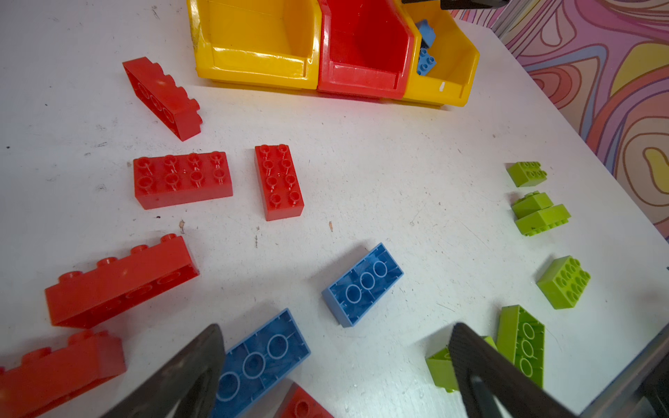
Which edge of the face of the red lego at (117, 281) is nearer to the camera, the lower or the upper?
the lower edge
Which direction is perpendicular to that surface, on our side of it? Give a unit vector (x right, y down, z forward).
x=0.32, y=-0.44, z=-0.84
